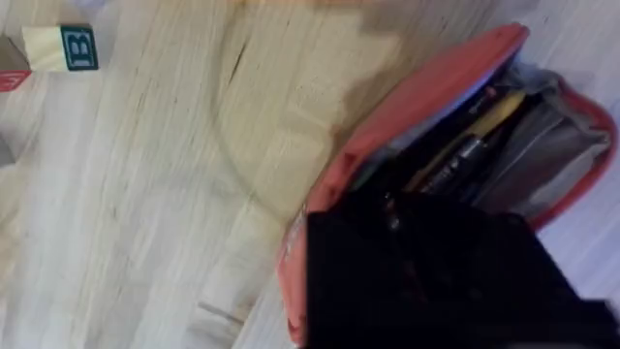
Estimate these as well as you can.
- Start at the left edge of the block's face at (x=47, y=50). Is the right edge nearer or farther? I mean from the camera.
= nearer
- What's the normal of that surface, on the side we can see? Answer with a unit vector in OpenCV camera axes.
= (-0.20, 0.36, -0.91)
